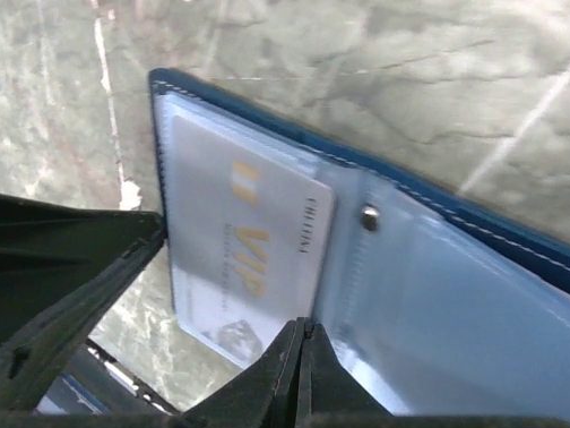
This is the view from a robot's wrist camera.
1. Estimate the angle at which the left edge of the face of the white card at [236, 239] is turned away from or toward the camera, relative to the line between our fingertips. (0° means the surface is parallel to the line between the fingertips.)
Away by 34°
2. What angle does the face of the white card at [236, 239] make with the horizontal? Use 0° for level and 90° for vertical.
2°
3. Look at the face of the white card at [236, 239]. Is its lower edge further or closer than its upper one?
Further
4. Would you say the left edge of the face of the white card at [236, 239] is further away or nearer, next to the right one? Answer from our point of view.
Further away
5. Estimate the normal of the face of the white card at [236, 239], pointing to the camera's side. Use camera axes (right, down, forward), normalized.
[-0.61, 0.39, -0.69]
